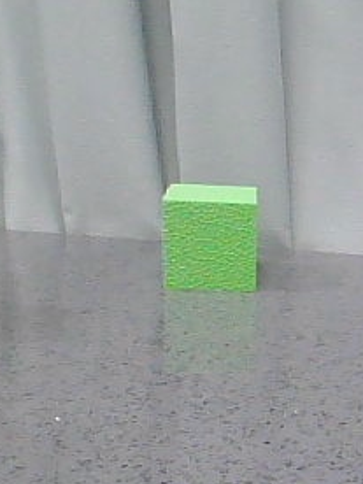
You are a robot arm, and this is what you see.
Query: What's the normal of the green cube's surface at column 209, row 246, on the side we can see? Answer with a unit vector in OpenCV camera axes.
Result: [-0.06, 0.25, -0.97]
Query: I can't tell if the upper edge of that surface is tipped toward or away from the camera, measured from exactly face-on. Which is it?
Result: Toward
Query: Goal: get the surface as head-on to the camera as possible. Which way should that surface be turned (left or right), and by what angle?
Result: Turn it right by 2 degrees
